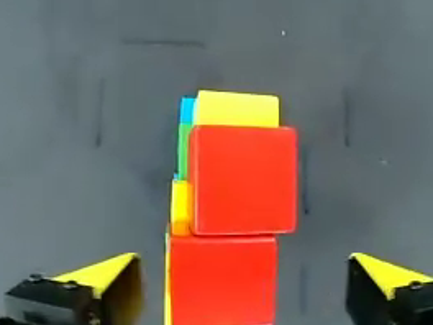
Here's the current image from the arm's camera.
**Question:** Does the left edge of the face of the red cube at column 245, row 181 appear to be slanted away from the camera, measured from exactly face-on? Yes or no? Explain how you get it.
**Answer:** Normal (right, down, forward): x=0.13, y=-0.01, z=-0.99
Result: no

